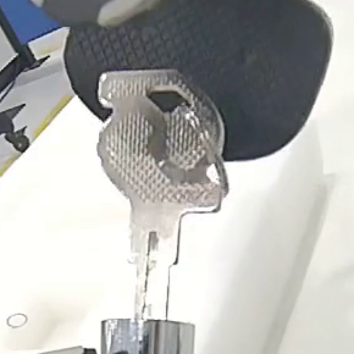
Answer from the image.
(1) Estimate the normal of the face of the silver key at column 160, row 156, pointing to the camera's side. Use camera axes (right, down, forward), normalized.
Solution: x=0.00, y=-0.34, z=-0.94
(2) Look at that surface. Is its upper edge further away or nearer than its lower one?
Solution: Further away
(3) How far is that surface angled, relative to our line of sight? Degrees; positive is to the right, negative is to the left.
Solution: -2
